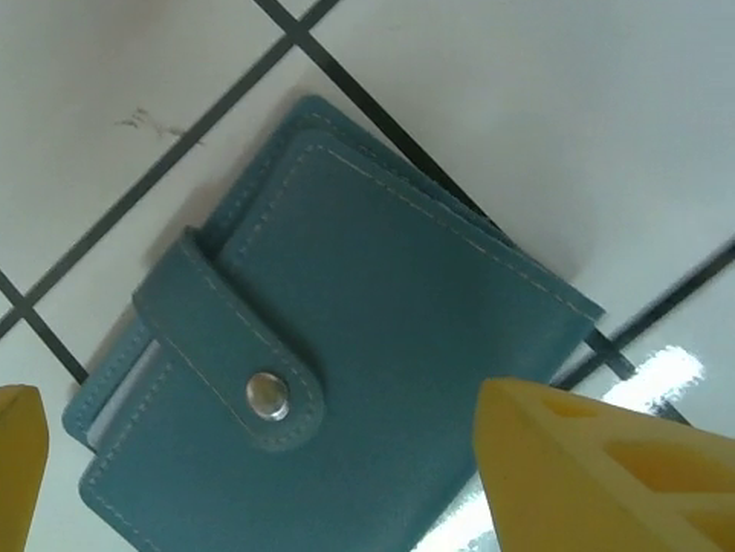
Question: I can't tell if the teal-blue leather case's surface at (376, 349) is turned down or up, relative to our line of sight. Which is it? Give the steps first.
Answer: Normal (right, down, forward): (0.05, 0.19, -0.98)
Result: down

